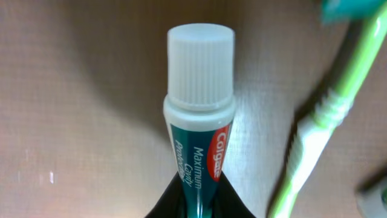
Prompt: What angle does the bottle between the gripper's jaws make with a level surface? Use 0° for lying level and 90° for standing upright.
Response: 19°

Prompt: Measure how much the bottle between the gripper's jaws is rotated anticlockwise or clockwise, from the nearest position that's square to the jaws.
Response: anticlockwise by 1°

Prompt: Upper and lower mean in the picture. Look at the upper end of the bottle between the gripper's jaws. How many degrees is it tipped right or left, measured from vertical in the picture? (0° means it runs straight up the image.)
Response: 0°

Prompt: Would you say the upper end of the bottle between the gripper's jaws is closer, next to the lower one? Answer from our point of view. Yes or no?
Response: yes

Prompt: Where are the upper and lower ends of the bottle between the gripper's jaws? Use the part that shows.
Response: (x=198, y=23) and (x=200, y=217)

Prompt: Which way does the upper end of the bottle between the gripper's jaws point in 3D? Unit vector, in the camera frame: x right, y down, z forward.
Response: (-0.02, -0.95, -0.31)

